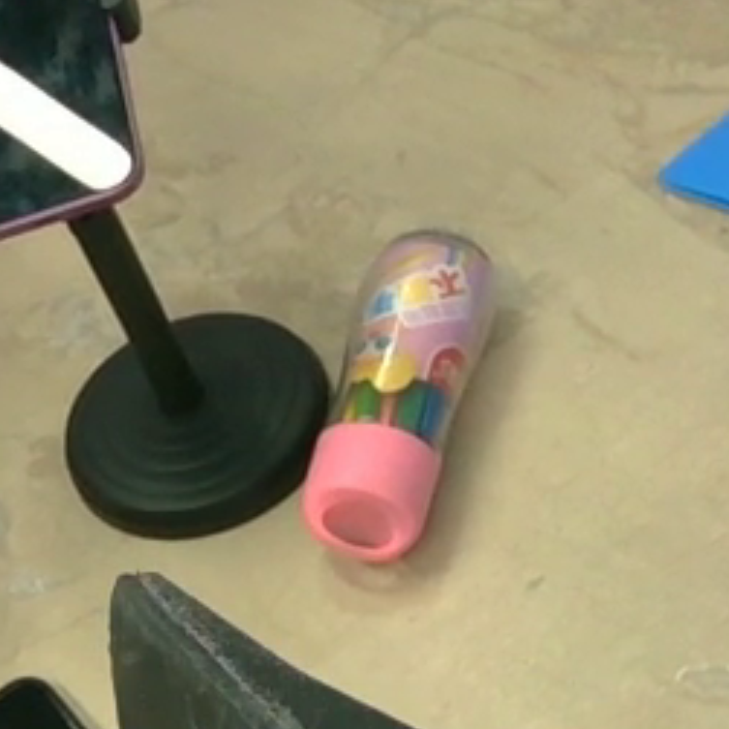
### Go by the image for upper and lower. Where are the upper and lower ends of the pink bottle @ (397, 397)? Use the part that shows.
(444, 232) and (350, 557)

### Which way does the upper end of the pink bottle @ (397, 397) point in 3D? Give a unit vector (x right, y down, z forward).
[0.22, -0.80, 0.56]

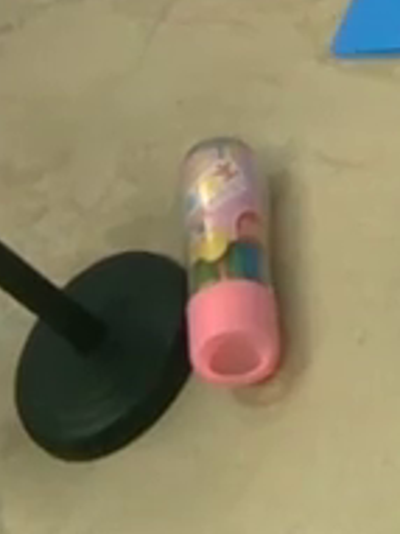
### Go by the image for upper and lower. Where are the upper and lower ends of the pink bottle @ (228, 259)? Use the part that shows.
(222, 138) and (234, 385)

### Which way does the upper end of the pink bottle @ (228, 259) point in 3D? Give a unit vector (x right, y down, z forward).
[-0.03, -0.82, 0.57]

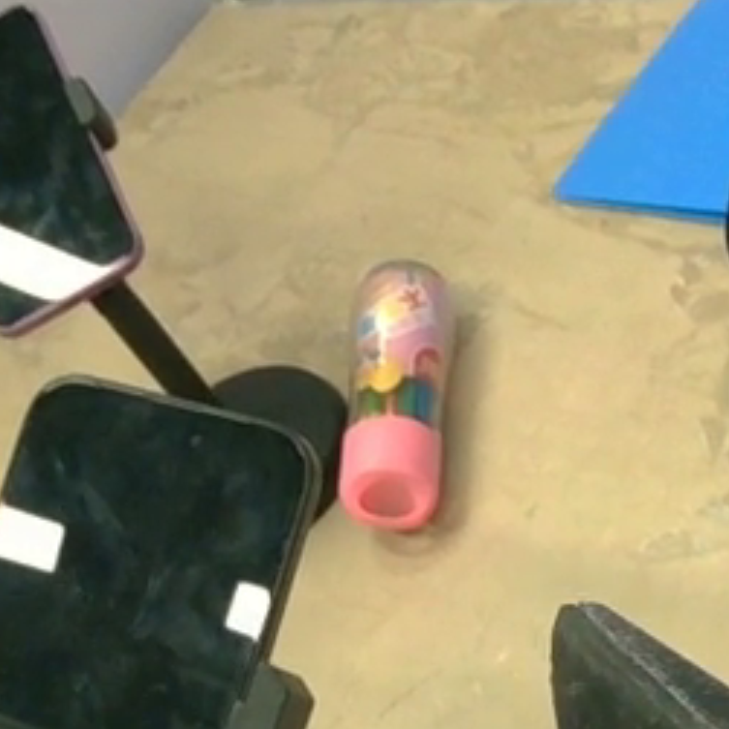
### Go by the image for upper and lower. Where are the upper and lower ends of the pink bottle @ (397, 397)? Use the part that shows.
(410, 262) and (384, 529)

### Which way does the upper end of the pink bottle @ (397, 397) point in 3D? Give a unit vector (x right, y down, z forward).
[0.09, -0.78, 0.61]

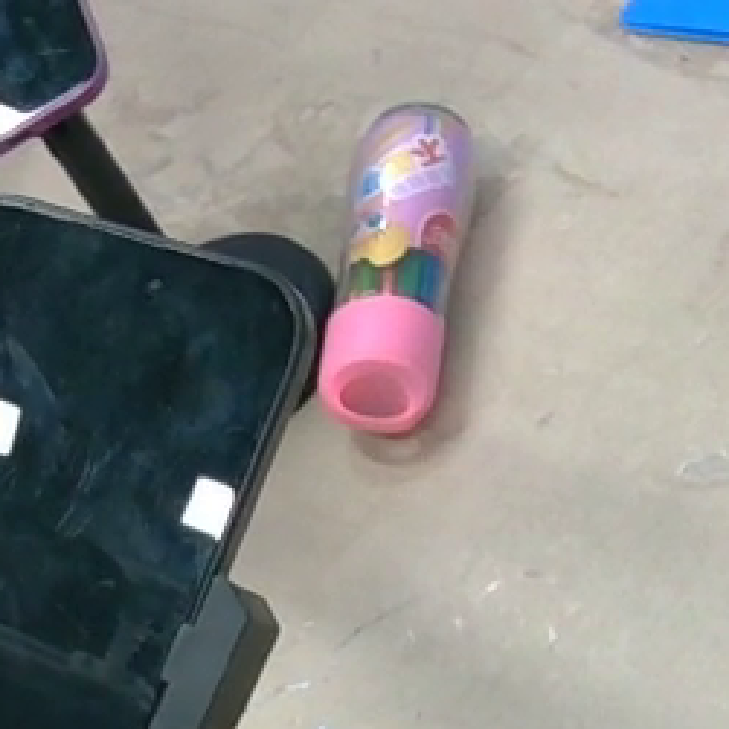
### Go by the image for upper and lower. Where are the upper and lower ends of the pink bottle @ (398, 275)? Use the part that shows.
(430, 105) and (368, 432)

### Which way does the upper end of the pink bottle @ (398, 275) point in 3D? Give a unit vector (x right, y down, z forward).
[0.14, -0.82, 0.56]

